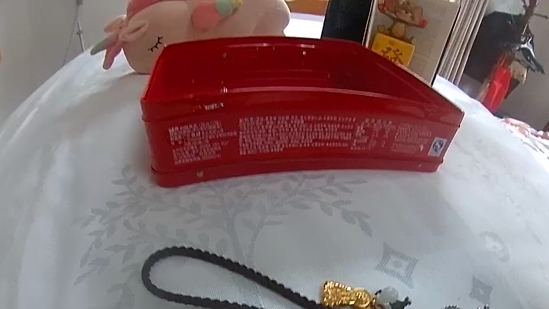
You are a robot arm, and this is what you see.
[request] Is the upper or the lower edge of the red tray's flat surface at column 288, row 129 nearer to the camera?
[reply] the upper edge
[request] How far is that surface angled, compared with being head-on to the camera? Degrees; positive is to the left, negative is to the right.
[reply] -17
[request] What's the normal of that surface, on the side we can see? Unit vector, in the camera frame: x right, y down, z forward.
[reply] (0.23, 0.51, -0.83)
